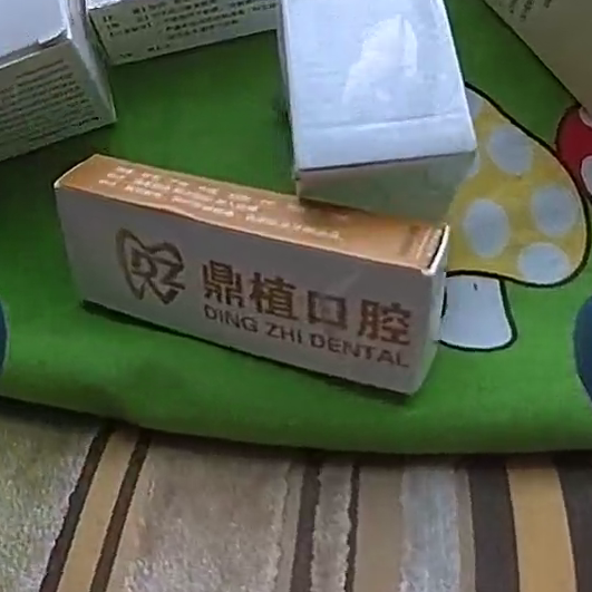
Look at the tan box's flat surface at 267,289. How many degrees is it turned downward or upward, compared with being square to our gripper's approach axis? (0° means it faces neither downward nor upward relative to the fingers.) 4° downward.
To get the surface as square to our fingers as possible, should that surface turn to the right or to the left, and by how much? Turn it 23° to the right.
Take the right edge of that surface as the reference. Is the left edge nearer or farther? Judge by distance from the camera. Farther.
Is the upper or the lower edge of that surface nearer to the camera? The upper edge.
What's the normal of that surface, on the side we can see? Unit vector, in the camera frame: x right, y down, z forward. [-0.38, 0.55, -0.74]
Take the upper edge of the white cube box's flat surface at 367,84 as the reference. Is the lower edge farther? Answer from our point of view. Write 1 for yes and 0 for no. 0
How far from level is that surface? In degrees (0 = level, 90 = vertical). 1°.
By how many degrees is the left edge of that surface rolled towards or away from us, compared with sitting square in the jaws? 3° away from us.
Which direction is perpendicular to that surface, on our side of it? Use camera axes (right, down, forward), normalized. [-0.04, -0.19, -0.98]
